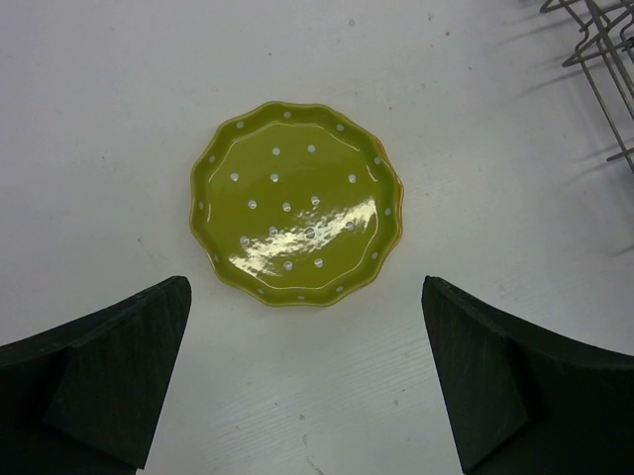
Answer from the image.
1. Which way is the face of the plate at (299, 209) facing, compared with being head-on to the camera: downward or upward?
Up
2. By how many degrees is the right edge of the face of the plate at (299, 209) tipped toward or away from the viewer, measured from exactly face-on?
Away by 7°
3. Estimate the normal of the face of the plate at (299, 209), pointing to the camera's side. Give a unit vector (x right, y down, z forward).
(0.16, -0.15, -0.98)
